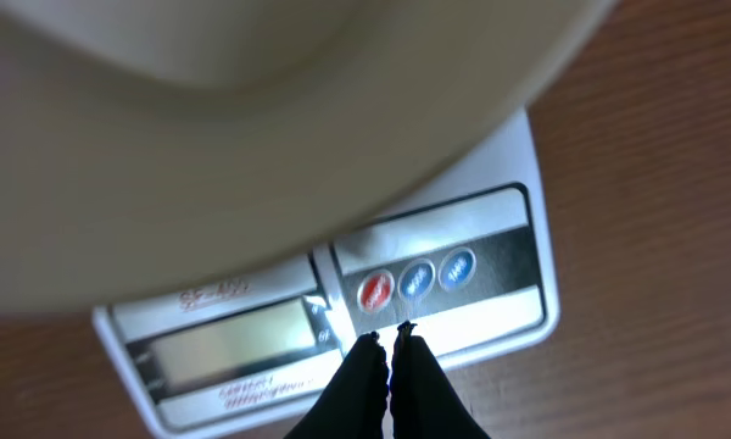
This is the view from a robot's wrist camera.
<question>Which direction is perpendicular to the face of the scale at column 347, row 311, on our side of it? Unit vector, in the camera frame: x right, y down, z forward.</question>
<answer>(0.04, 0.24, -0.97)</answer>
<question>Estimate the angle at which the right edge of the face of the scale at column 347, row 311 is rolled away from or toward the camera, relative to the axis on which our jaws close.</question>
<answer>Away from the camera by 6°.</answer>
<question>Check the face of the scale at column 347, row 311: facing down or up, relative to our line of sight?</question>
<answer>Down.</answer>
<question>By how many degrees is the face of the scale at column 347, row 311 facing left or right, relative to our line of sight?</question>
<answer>0°.</answer>
